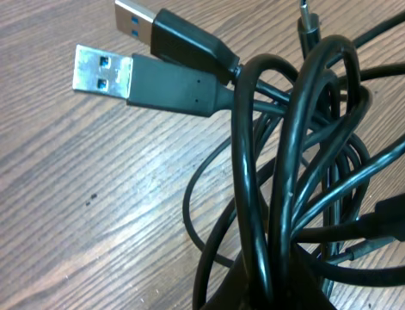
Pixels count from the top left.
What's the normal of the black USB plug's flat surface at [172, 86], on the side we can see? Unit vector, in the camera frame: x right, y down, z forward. [0.33, 0.23, -0.91]
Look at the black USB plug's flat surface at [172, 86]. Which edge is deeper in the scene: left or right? Right
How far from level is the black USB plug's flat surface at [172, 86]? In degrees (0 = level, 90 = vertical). 35 degrees
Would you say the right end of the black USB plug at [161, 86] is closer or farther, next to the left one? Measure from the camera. Farther
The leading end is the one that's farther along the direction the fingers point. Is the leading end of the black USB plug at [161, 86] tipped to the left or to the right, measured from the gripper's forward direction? Right
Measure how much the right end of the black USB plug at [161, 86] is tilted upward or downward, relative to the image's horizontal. 12 degrees down
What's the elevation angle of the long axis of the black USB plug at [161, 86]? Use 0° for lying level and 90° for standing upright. 20 degrees
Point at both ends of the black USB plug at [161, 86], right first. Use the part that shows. [232, 101] and [74, 68]
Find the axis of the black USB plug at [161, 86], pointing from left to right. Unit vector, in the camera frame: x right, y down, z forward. [0.94, 0.09, 0.34]
